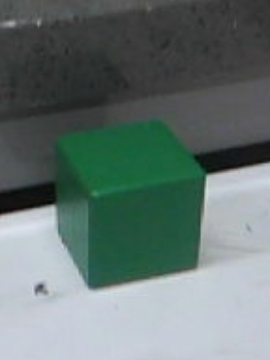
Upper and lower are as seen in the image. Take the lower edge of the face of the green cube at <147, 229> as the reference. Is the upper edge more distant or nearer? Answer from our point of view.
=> Nearer
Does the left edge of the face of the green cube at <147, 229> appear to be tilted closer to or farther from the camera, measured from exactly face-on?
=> Closer
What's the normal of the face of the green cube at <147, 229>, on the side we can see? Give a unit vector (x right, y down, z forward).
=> (0.33, 0.50, -0.80)
